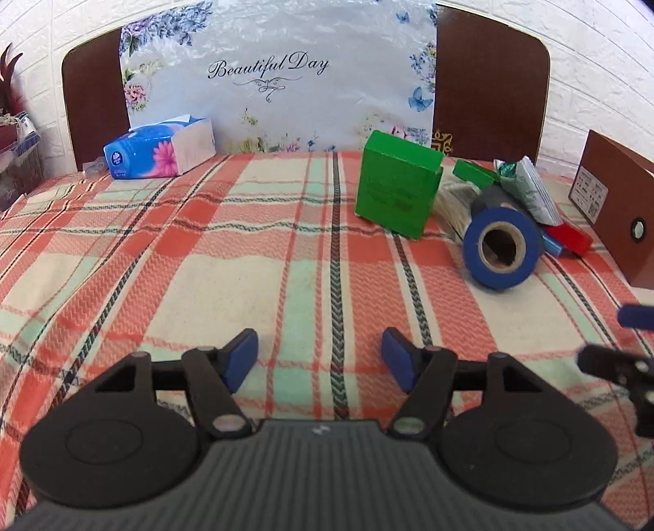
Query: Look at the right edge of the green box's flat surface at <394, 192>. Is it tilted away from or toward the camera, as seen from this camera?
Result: Toward
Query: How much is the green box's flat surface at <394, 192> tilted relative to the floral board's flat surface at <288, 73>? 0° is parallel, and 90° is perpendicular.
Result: 33 deg
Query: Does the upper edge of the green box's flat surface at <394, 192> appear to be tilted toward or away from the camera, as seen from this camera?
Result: Toward
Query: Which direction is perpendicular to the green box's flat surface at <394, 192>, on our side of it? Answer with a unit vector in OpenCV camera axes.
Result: x=-0.55, y=0.52, z=-0.65
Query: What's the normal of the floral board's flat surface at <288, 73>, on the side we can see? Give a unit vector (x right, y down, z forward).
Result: x=0.00, y=0.58, z=-0.81
